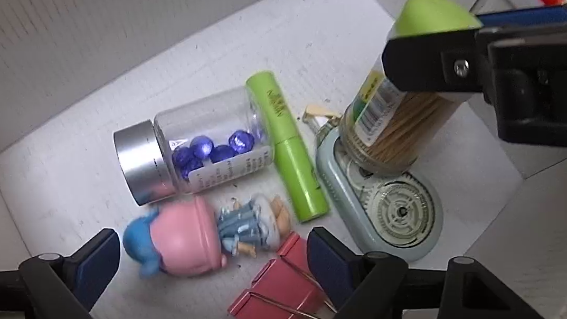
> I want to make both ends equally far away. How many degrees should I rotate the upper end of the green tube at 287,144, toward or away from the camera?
turn it toward the camera by 12°
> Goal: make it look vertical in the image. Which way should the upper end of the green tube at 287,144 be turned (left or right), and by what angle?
turn it right by 21°
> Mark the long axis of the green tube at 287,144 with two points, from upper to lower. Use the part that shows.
259,72 and 314,218
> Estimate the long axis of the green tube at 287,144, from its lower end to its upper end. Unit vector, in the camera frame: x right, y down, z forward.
(-0.34, -0.92, 0.16)
